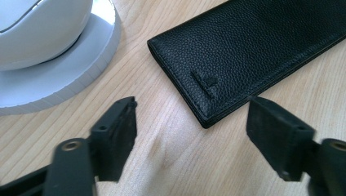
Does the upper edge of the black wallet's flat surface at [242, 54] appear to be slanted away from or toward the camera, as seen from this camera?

Away

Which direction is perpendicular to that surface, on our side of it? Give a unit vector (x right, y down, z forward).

[-0.05, -0.40, -0.92]

